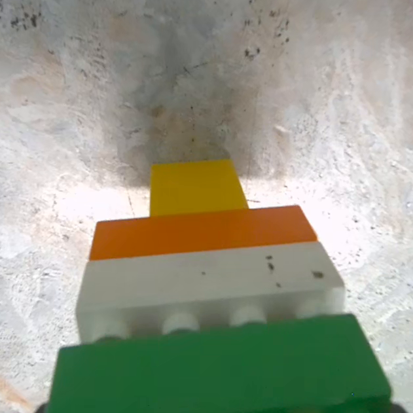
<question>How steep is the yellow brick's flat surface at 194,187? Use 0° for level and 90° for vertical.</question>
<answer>87 degrees.</answer>
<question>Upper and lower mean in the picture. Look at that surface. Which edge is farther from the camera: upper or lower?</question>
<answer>Upper.</answer>
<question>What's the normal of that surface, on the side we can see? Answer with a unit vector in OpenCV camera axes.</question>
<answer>x=-0.06, y=-0.85, z=-0.53</answer>
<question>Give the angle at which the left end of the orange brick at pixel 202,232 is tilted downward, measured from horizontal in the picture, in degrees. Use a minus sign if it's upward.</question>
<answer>6</answer>
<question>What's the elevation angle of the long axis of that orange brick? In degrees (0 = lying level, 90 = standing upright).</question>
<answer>1 degree.</answer>
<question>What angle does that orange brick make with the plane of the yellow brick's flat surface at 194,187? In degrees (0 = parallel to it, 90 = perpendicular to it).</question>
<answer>2 degrees.</answer>
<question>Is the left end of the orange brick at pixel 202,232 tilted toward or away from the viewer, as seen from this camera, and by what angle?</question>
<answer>5 degrees toward.</answer>
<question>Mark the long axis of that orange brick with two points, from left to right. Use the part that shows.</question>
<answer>88,244 and 315,221</answer>
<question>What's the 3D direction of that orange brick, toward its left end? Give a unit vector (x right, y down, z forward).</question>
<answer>x=-0.99, y=0.09, z=-0.09</answer>
